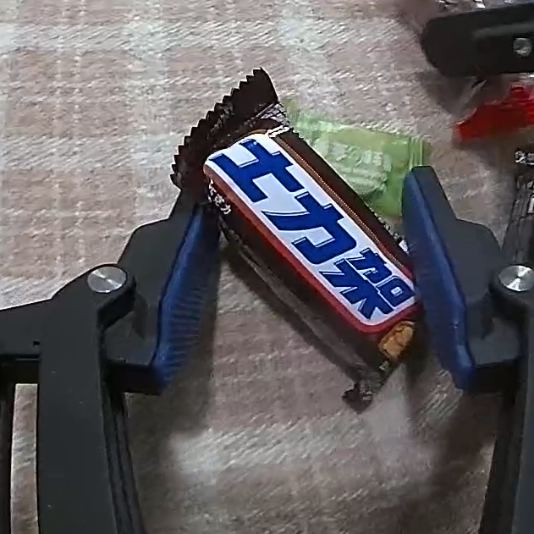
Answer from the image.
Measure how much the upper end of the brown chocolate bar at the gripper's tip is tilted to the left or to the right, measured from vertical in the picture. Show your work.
Ends: upper (207,103); lower (413,369)
Result: Left by 38 degrees
